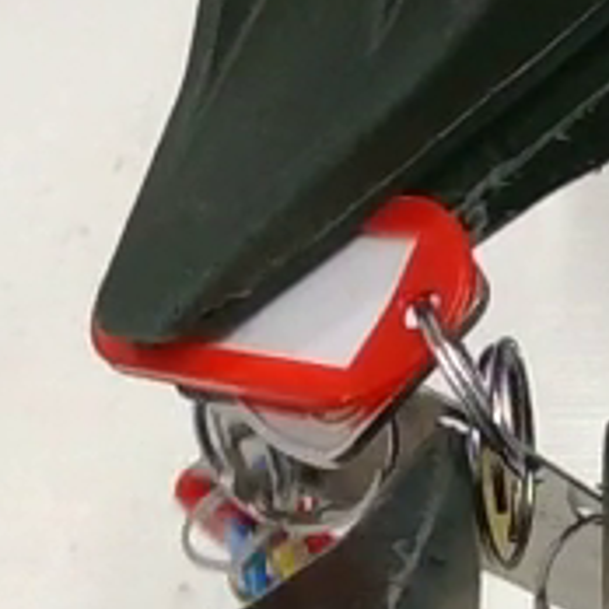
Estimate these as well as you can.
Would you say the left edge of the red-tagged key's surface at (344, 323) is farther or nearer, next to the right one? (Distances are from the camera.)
farther
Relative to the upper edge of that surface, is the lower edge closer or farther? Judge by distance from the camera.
closer
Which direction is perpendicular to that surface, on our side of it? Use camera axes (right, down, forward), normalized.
[-0.50, -0.55, -0.67]
